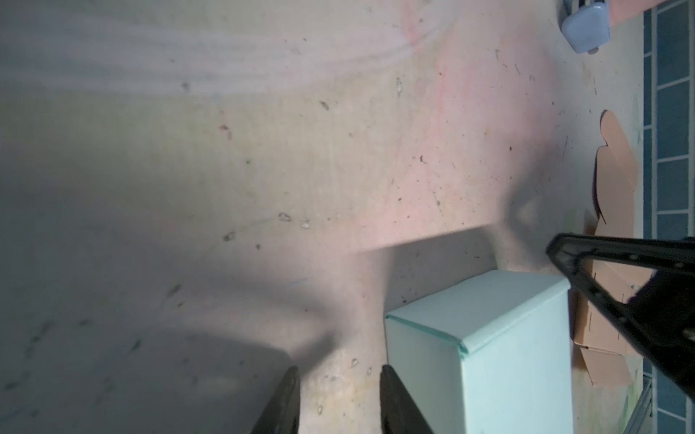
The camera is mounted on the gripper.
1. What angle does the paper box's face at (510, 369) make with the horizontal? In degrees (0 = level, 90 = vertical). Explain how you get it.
Normal (right, down, forward): x=0.55, y=-0.03, z=-0.84
Up: x=0.55, y=-0.05, z=-0.84
Result: 1 degree
